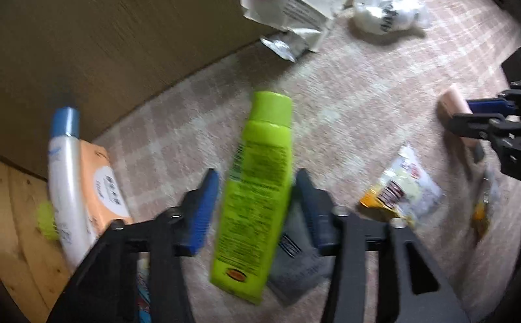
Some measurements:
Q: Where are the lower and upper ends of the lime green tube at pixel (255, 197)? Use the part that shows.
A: (234, 300) and (273, 92)
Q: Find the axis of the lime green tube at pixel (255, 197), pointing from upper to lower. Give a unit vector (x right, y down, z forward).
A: x=-0.17, y=0.98, z=0.02
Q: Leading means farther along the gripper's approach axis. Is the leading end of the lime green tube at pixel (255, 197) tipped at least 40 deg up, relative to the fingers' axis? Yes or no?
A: Yes.
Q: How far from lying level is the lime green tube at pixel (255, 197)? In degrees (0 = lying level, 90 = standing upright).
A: 3 deg.
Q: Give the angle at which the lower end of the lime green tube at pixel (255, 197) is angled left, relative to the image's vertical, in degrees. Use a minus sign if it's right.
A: 10
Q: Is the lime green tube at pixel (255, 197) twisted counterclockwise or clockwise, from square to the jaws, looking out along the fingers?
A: Clockwise.
